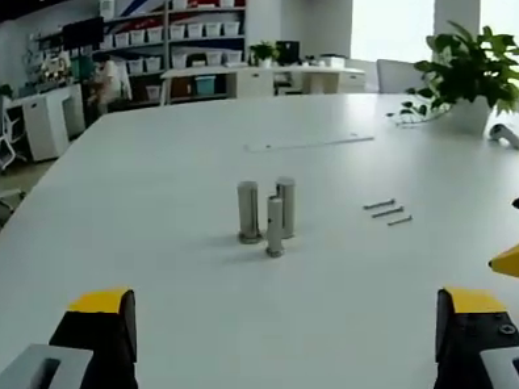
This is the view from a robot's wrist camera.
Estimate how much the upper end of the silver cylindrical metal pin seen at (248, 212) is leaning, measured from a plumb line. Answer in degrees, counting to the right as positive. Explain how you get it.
Ends: upper (247, 181); lower (250, 242)
Axis, lower to upper (right, down, forward): x=-0.01, y=-0.89, z=-0.46
Up: x=-0.02, y=-0.87, z=-0.49
Result: 0

